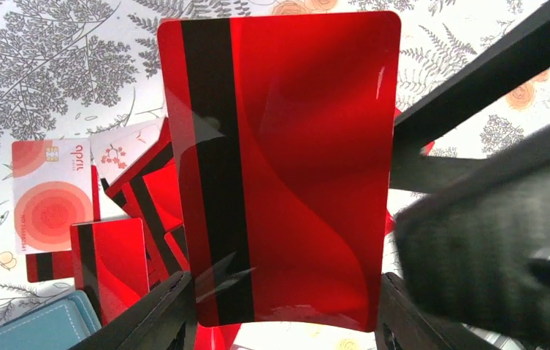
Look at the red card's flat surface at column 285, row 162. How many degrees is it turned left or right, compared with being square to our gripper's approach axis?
1 deg left

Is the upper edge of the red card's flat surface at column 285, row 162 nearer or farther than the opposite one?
Nearer

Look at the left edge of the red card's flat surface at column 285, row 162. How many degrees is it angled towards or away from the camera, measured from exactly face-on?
1 deg away from the camera

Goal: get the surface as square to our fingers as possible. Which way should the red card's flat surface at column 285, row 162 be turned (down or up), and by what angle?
Turn it 6 deg down

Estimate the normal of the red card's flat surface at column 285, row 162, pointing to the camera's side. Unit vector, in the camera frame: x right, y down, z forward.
[-0.04, 0.33, -0.94]

